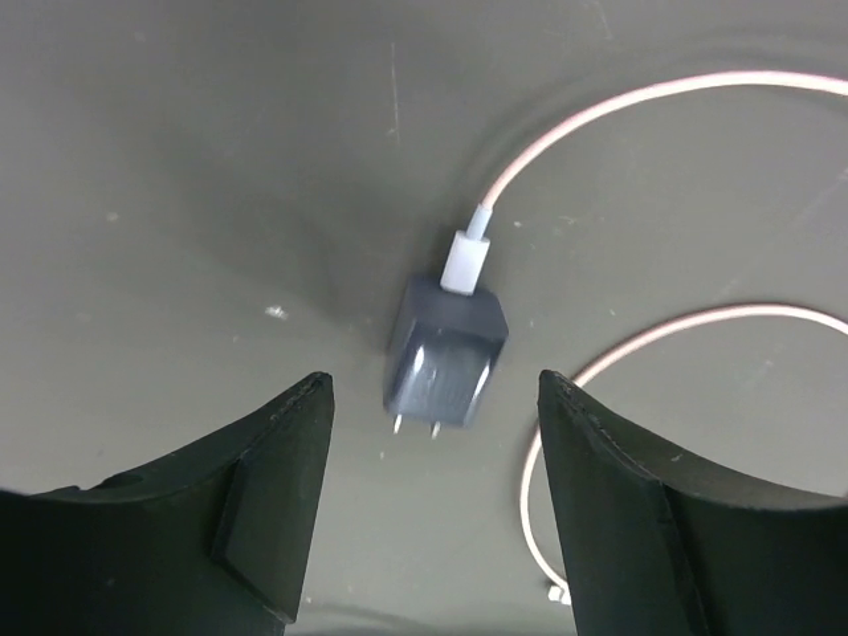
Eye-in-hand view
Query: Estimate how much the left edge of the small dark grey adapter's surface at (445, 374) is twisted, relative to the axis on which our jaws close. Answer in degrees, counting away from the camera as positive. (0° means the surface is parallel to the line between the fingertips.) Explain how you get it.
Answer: Normal (right, down, forward): [0.04, 0.47, -0.88]
Line between the fingertips: [1.00, 0.00, -0.03]
Result: -4
